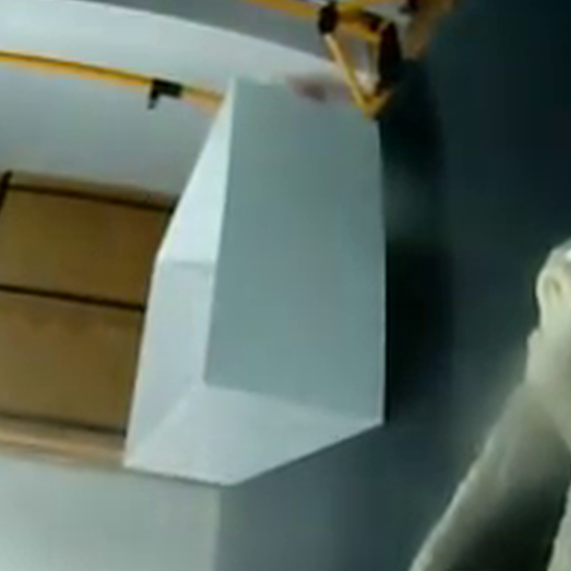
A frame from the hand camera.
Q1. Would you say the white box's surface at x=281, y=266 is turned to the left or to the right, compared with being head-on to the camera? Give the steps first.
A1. Normal (right, down, forward): [0.39, -0.41, -0.83]
Result: right

